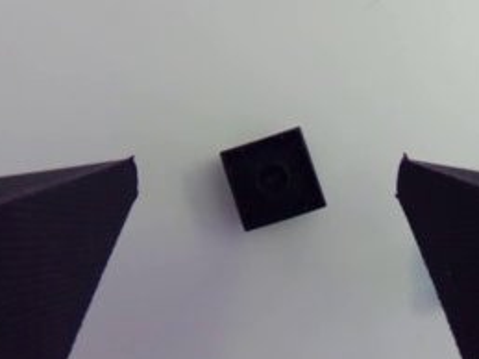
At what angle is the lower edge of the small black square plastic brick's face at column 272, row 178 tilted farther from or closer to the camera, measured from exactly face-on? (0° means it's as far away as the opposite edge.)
5° farther from the camera.
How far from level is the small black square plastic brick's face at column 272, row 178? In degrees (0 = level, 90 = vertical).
3°.
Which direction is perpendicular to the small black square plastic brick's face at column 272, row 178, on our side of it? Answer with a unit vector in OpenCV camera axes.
x=-0.09, y=0.09, z=-0.99
